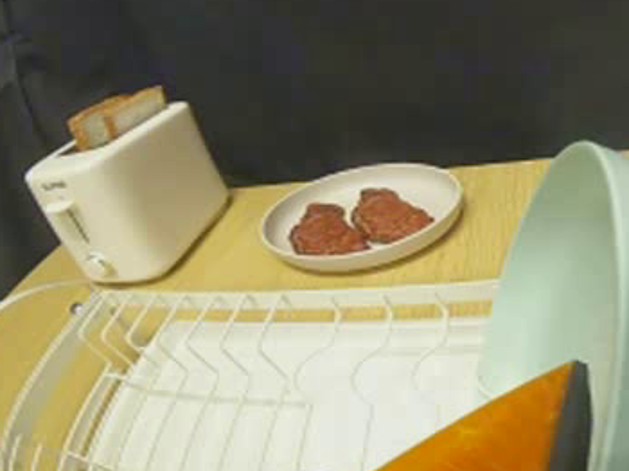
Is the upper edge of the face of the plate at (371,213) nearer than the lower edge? no
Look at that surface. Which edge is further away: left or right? the left edge
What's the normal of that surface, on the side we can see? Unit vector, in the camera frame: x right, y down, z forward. x=-0.31, y=-0.82, z=-0.48
